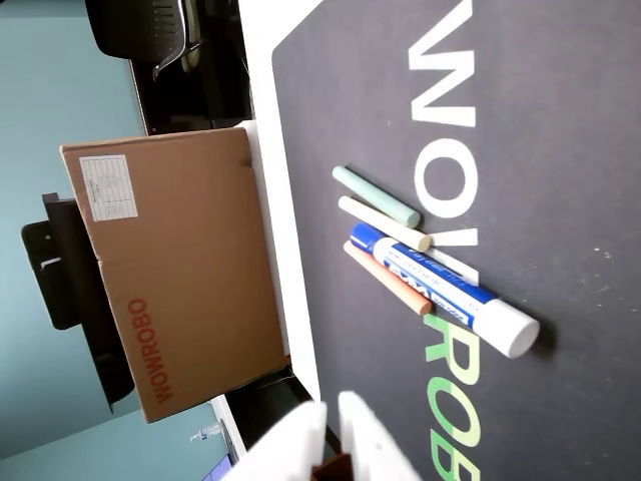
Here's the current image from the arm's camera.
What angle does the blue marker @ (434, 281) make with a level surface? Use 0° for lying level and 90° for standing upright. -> 1°
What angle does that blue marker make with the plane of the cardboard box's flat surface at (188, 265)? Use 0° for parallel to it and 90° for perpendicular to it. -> 79°
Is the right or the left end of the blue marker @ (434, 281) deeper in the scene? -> left
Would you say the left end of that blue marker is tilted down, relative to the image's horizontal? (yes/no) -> no
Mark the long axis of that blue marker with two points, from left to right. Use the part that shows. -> (354, 228) and (530, 345)
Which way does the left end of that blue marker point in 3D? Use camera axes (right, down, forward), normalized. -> [-0.46, -0.38, 0.80]
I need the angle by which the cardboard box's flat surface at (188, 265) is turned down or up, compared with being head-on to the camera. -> down by 15°
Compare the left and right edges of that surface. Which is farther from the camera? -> right
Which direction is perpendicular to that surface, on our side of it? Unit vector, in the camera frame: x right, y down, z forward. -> [0.51, 0.20, -0.84]
